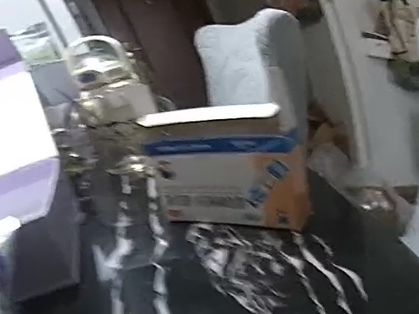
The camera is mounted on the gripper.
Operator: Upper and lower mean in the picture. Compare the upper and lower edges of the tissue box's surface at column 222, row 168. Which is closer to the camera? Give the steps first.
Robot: Normal (right, down, forward): x=-0.41, y=0.27, z=-0.87
Result: Upper
